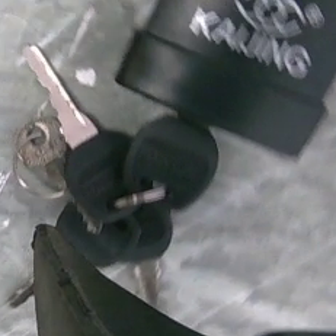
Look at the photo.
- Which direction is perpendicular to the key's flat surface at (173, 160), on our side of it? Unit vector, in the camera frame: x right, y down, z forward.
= (0.02, 0.28, -0.96)
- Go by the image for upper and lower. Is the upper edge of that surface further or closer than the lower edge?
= Closer.
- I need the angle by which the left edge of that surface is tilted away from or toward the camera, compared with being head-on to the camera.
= 2° toward the camera.
